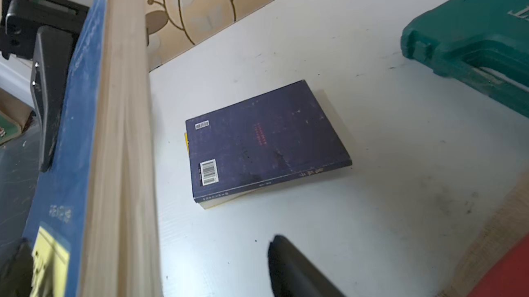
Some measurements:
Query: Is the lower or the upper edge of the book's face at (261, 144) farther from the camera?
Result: the upper edge
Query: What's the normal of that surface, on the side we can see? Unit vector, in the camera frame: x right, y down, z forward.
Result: (-0.20, -0.54, -0.82)
